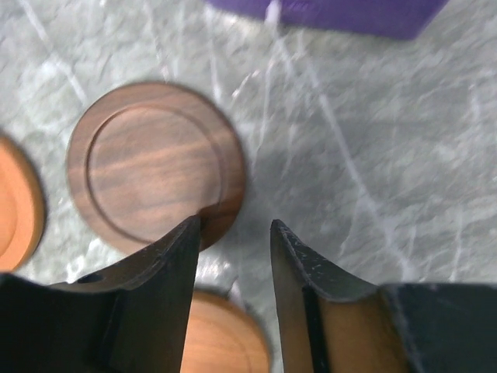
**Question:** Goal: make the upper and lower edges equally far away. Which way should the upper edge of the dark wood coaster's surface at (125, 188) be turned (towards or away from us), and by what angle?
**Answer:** turn it away from us by 7 deg

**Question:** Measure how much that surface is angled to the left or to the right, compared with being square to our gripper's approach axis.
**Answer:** to the right by 1 deg

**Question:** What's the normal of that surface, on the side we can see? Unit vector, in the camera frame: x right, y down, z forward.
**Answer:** x=0.01, y=0.11, z=-0.99

